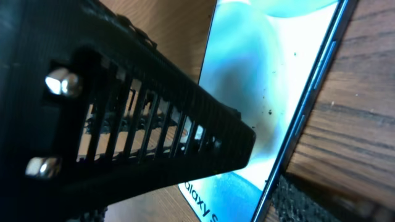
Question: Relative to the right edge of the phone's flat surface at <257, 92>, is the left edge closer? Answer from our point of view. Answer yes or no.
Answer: No

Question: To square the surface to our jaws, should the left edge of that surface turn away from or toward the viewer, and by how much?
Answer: Turn it toward the viewer by 54°

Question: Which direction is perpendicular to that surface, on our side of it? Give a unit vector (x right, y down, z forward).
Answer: [-0.81, -0.01, -0.59]

